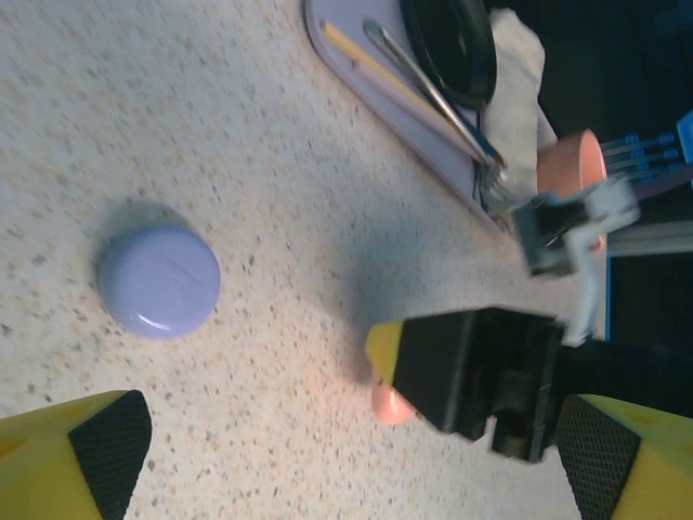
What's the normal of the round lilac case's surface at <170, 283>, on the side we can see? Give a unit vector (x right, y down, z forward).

x=0.71, y=-0.08, z=-0.70

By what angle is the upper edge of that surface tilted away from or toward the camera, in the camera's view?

2° away

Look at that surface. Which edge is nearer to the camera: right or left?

left

